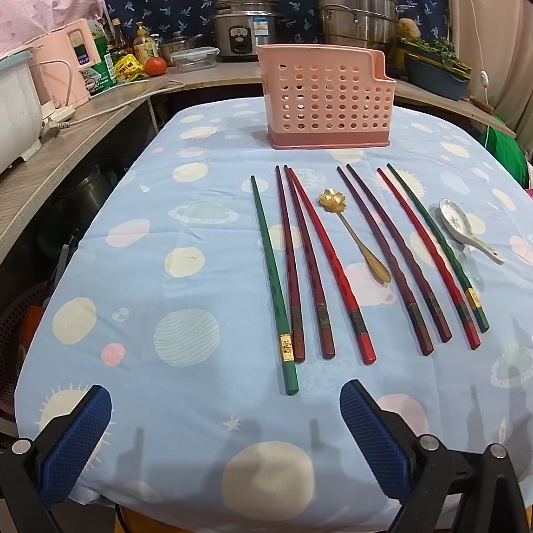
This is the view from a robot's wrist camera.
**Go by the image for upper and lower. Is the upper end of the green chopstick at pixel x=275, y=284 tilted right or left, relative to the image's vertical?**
Left.

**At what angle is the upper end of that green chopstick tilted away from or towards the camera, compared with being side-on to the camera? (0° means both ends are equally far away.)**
Away by 45 deg.

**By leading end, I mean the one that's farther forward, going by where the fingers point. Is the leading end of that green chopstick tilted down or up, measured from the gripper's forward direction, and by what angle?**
Up by 39 deg.

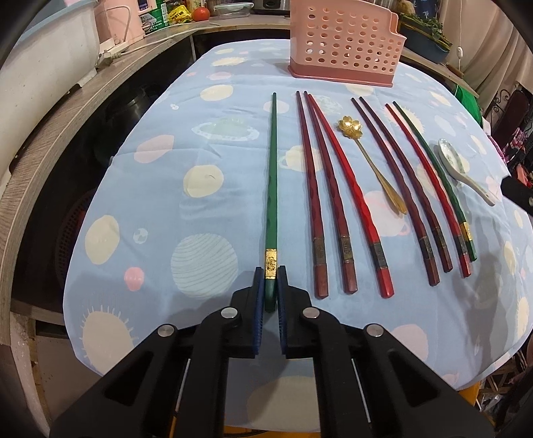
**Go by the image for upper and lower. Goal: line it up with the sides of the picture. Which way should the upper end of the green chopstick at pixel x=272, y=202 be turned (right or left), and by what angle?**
Turn it left by 1 deg.

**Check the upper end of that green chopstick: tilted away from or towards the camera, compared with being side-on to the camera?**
Away.

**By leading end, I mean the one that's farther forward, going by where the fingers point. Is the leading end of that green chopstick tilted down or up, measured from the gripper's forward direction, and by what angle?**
Up by 46 deg.

